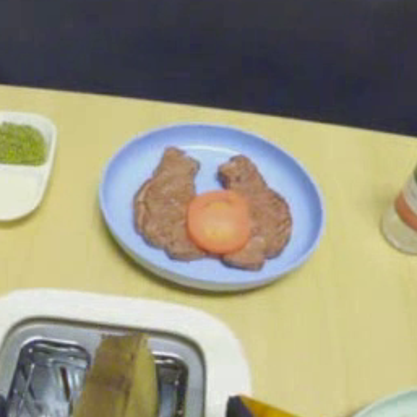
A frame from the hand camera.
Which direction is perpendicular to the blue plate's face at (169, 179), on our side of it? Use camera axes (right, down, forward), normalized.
x=0.17, y=-0.65, z=-0.74
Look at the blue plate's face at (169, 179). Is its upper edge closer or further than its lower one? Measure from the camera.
Further.
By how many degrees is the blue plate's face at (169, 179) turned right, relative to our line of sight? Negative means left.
10
